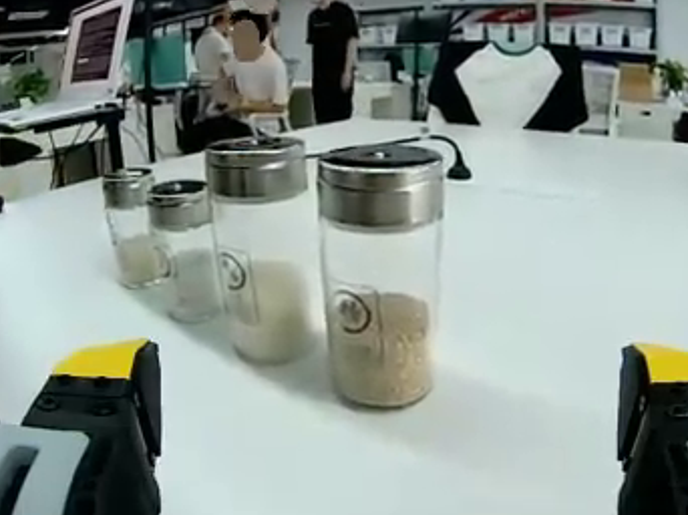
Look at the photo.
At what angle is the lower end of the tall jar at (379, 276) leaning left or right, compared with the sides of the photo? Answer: 0 degrees
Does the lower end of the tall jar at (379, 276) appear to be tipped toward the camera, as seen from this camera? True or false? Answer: false
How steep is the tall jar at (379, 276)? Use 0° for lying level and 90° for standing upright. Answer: 89 degrees
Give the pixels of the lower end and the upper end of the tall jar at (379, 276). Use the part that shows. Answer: (379, 407) and (380, 144)
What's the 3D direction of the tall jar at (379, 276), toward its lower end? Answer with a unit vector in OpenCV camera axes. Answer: (0.02, 0.91, 0.42)
